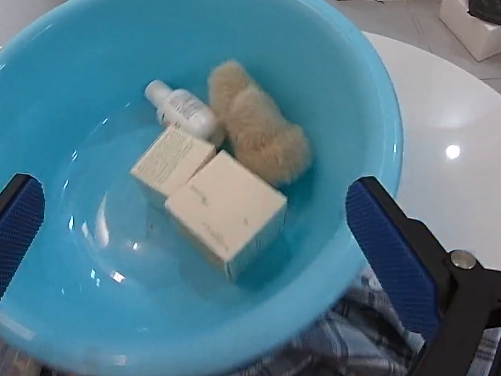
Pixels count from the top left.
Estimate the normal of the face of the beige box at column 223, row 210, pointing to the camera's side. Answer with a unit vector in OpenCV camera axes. (-0.05, -0.44, -0.89)
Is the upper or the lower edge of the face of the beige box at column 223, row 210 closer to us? Lower.
